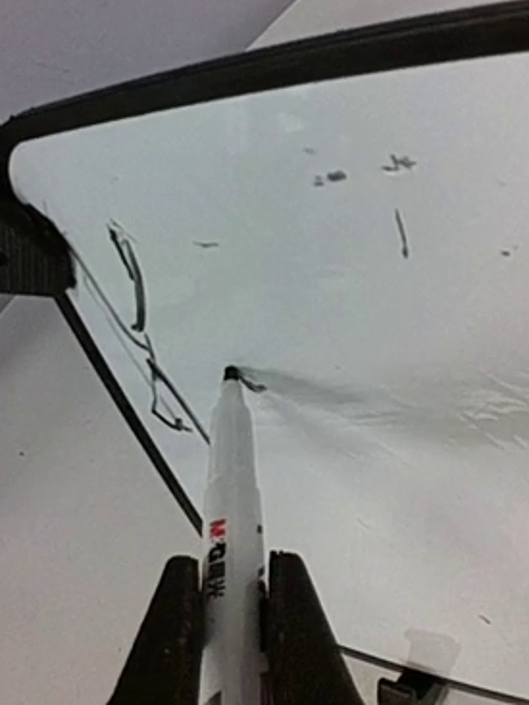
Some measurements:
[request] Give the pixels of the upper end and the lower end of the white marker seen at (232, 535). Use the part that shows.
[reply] (232, 367) and (232, 704)
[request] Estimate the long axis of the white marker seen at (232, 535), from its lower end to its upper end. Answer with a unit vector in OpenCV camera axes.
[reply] [-0.04, -0.51, 0.86]
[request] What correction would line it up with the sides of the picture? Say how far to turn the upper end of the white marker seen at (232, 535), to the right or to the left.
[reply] 0°
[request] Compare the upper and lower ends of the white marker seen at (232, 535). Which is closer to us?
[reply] lower
